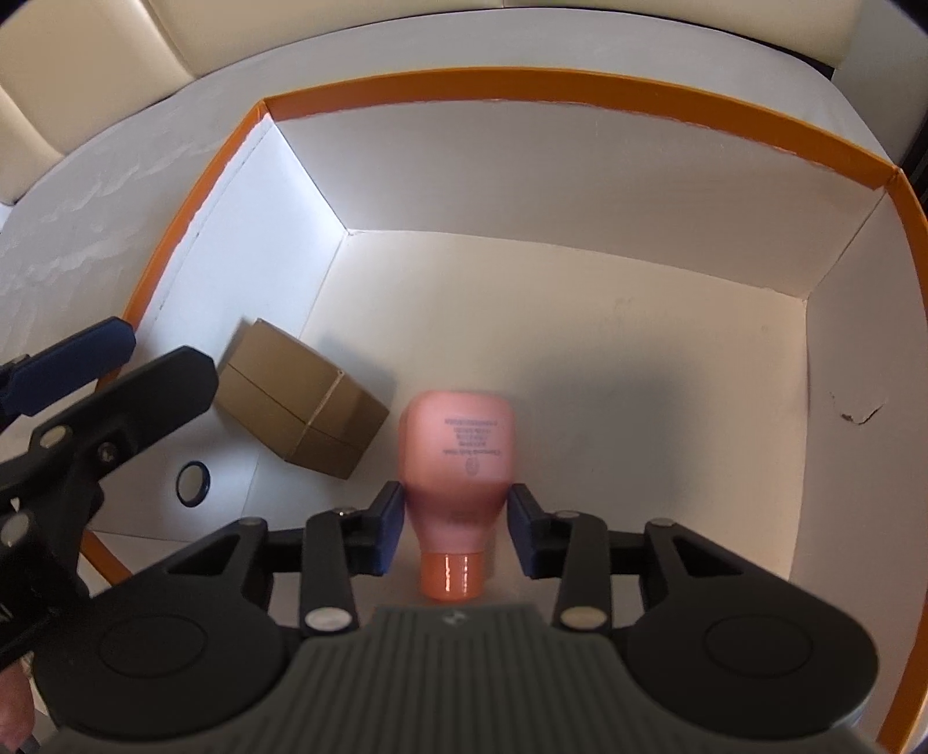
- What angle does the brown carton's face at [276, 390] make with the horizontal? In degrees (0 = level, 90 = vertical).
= 1°.
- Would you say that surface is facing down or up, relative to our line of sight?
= Up.
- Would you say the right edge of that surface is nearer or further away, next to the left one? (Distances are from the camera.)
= Nearer.
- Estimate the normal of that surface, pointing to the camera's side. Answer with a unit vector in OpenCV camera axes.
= (-0.16, -0.35, -0.92)
